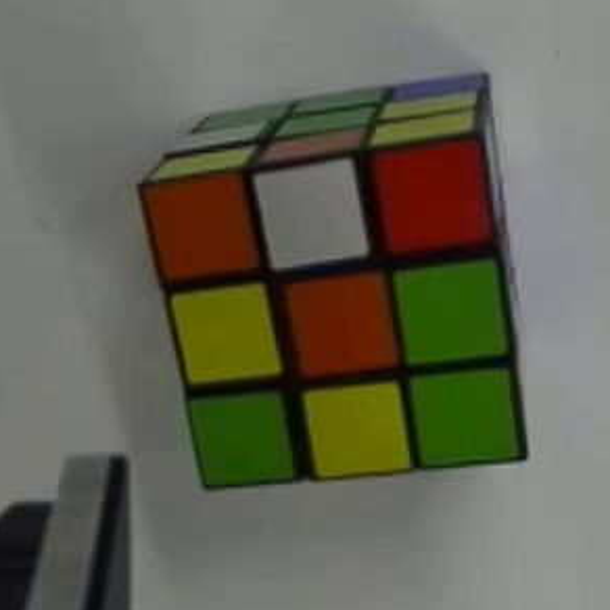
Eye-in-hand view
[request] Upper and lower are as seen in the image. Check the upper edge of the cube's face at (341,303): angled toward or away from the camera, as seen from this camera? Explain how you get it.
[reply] Normal (right, down, forward): x=-0.15, y=0.32, z=-0.94
Result: toward
